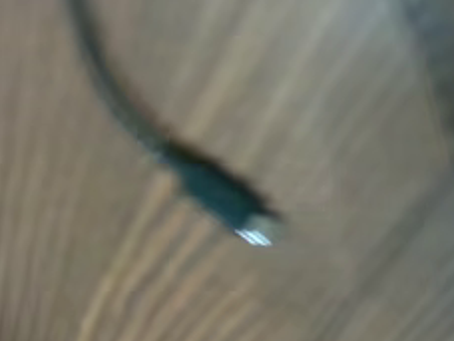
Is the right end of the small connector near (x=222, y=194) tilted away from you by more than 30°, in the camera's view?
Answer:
no
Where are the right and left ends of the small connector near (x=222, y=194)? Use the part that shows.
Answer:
(x=275, y=240) and (x=167, y=146)
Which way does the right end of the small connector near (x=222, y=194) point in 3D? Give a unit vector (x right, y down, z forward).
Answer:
[0.73, 0.63, -0.27]
